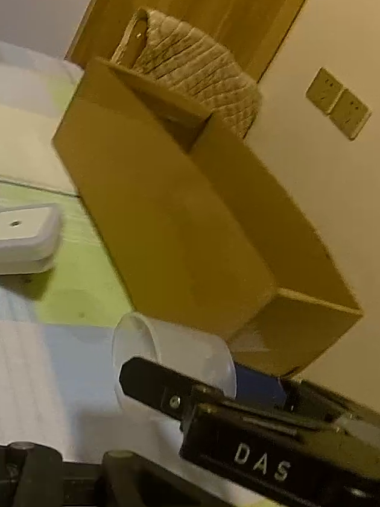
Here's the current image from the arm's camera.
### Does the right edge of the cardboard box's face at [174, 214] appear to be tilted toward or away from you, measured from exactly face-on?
Toward.

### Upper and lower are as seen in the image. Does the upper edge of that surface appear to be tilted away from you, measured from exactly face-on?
Yep.

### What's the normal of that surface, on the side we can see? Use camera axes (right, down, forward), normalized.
(-0.67, -0.10, -0.73)

